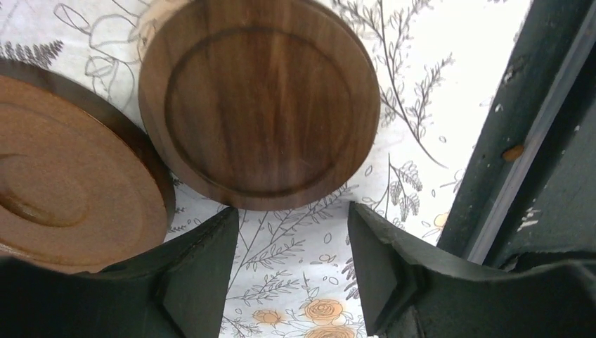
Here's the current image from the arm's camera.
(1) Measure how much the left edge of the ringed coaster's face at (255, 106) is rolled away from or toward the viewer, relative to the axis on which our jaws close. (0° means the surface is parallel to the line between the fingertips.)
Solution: 2 degrees toward
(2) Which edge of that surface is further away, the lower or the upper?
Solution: lower
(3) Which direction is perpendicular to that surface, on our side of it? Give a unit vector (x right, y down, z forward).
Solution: [0.03, 0.58, -0.82]
